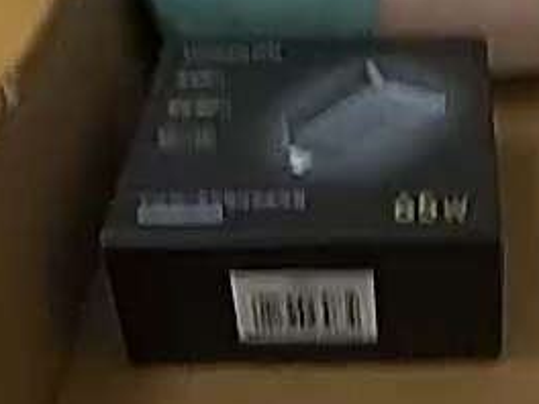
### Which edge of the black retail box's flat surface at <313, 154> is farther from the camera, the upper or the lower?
the upper edge

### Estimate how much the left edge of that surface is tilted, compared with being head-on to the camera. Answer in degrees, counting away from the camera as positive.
7

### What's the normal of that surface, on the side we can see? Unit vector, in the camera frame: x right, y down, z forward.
[-0.10, -0.79, -0.61]

